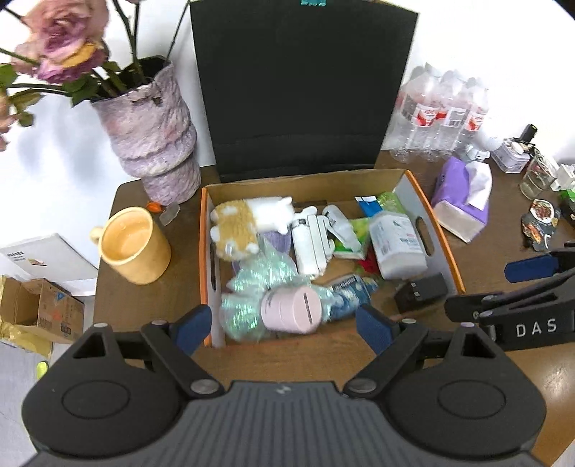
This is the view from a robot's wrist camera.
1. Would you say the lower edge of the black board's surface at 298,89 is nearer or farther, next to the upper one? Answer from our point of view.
farther
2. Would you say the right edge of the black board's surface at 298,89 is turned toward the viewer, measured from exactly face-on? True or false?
false
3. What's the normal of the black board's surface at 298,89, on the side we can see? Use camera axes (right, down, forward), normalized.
(0.11, 0.84, -0.54)
